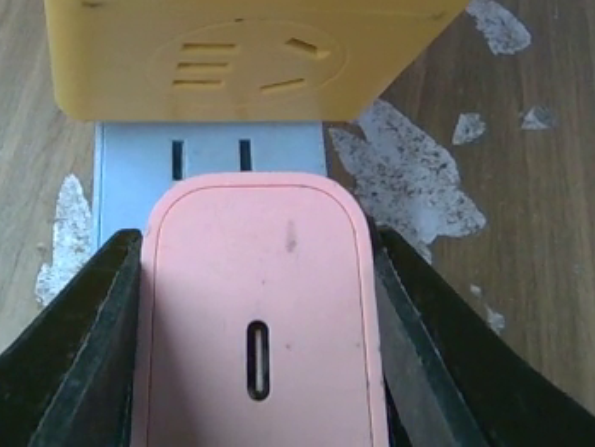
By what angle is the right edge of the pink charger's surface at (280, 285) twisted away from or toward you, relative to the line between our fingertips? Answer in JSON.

{"direction": "none", "degrees": 0}

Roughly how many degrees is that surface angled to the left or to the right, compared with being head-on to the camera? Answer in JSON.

{"direction": "right", "degrees": 2}

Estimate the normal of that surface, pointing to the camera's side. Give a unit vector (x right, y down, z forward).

(0.06, -0.18, -0.98)

